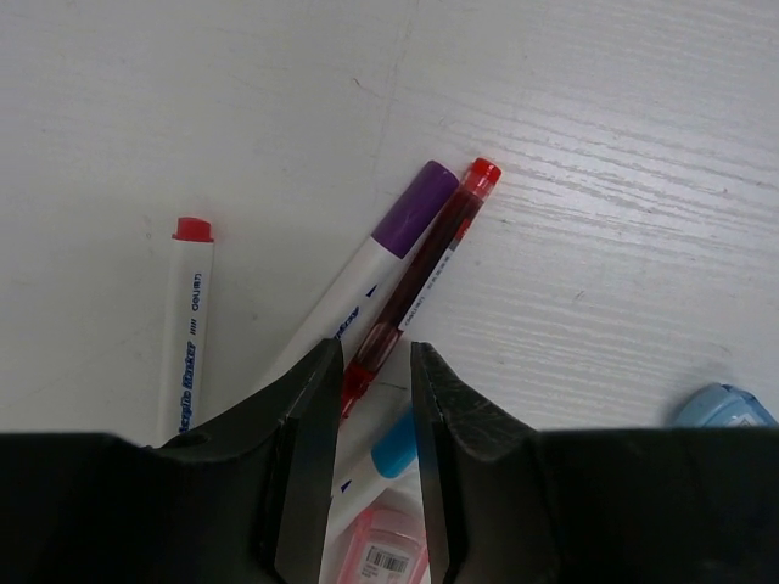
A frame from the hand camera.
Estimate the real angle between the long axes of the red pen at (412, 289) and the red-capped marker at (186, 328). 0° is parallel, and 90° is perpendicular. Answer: 23°.
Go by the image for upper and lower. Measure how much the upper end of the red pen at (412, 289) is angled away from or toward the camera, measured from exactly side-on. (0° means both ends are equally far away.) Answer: Toward by 7°.
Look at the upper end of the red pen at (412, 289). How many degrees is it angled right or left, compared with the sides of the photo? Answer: Right by 32°.
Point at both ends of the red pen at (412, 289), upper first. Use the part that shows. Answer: (492, 162) and (334, 413)
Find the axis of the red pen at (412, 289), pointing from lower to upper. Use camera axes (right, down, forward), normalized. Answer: (0.52, -0.84, -0.14)
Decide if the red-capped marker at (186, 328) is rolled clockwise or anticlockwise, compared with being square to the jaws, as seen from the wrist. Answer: Clockwise.
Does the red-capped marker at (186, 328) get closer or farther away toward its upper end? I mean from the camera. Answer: Closer.
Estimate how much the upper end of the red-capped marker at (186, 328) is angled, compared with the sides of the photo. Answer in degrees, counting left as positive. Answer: -5
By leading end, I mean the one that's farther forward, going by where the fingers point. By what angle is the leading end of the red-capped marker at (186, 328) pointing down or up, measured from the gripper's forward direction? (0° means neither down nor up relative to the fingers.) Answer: Up by 46°.
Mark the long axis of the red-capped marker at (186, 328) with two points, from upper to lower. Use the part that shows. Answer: (197, 217) and (175, 443)
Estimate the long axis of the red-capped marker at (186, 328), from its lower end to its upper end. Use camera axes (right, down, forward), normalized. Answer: (0.15, -0.98, -0.11)
